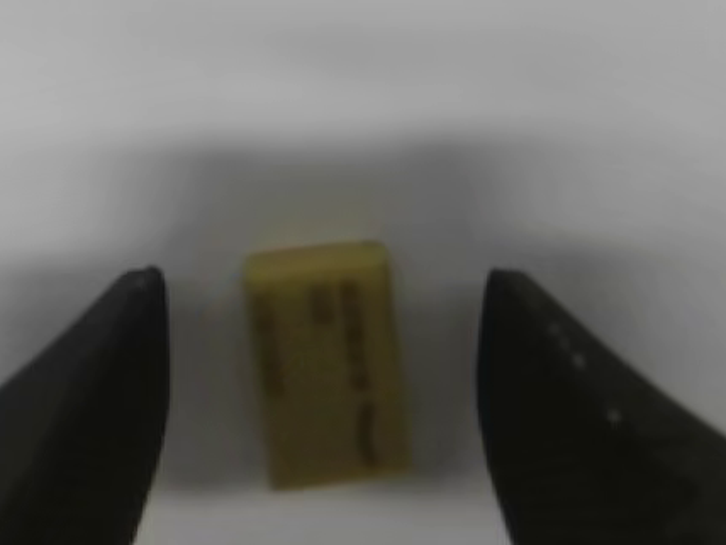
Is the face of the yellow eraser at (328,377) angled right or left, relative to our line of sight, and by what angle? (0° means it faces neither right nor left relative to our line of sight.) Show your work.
Normal (right, down, forward): x=0.13, y=0.25, z=-0.96
Result: 6° right
